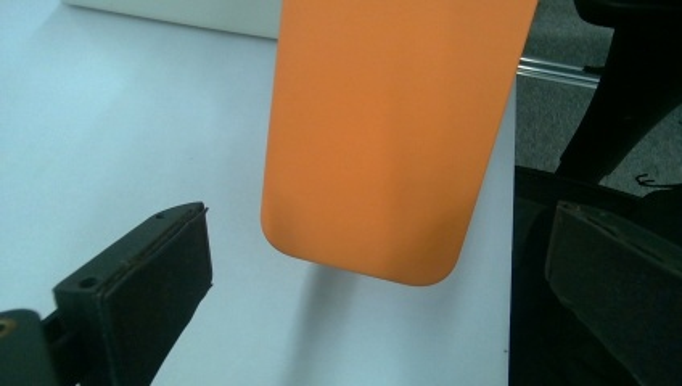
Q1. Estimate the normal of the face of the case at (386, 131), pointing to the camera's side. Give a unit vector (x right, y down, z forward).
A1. [-0.17, 0.32, -0.93]

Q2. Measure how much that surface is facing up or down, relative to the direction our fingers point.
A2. Down by 2 deg

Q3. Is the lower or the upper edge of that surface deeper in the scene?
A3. The lower edge

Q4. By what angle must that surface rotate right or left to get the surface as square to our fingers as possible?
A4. Turn it right by 10 deg

